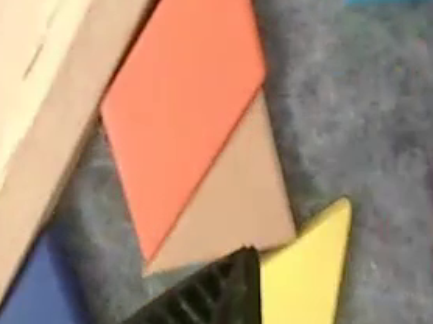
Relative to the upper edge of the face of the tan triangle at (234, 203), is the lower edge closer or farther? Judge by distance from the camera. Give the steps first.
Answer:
Normal (right, down, forward): [-0.04, 0.21, -0.98]
Result: farther
